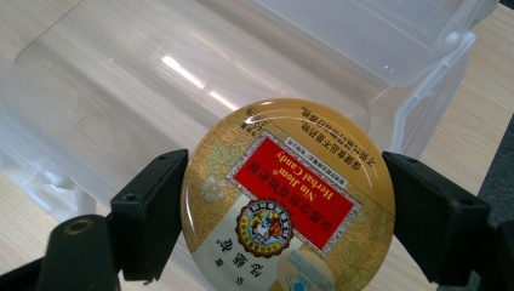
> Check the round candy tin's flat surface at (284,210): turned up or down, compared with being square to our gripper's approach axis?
Up.
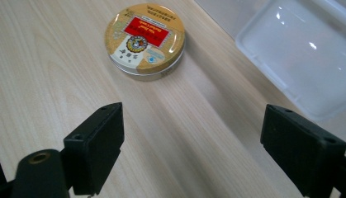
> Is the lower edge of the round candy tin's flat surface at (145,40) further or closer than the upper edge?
Closer.
